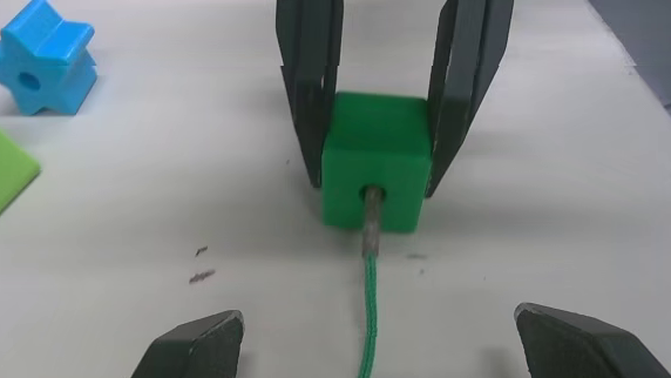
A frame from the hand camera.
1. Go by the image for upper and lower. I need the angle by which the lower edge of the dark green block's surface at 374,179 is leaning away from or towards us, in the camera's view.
40° away from us
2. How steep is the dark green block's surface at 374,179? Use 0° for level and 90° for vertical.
89°
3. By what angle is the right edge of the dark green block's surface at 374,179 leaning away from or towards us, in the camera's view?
5° towards us
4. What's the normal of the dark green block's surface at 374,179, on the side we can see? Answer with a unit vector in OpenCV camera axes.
[-0.12, 0.65, -0.75]
